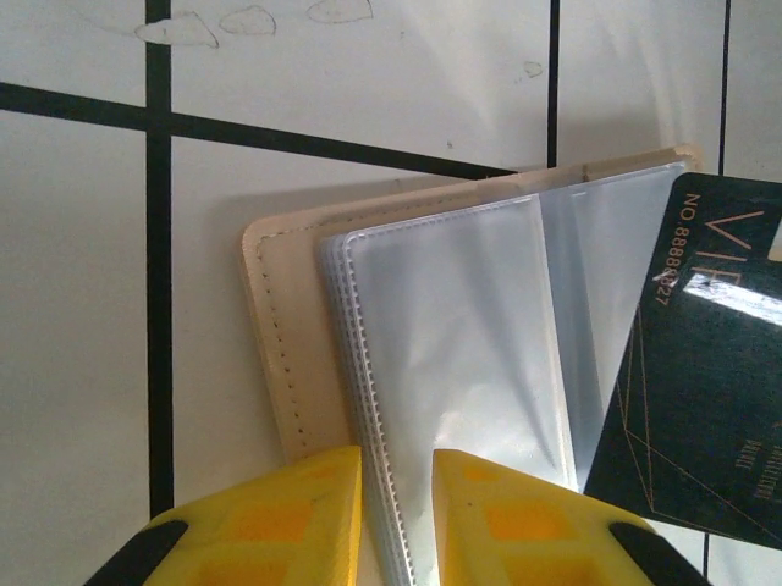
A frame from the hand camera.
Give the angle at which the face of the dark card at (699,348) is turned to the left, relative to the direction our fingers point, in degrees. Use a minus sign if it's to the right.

29

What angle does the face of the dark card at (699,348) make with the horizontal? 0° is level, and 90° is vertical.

61 degrees

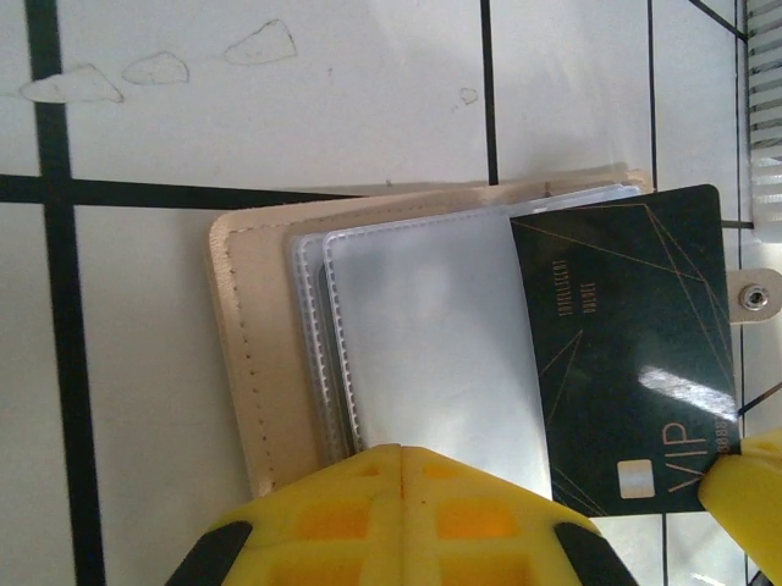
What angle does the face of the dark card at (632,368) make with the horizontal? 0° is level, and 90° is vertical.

43 degrees

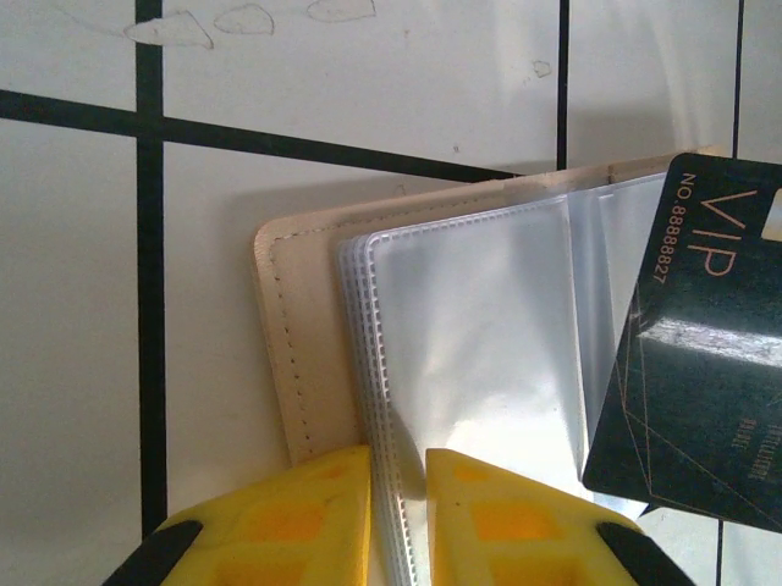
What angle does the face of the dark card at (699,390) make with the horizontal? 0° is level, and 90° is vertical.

54 degrees

